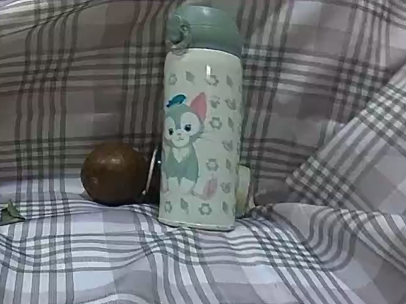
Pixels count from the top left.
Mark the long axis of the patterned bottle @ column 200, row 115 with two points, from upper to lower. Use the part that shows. column 203, row 5 and column 192, row 227
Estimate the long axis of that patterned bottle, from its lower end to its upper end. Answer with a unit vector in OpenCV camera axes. [0.09, -1.00, 0.05]
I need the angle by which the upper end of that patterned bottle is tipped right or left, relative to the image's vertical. Right by 3 degrees
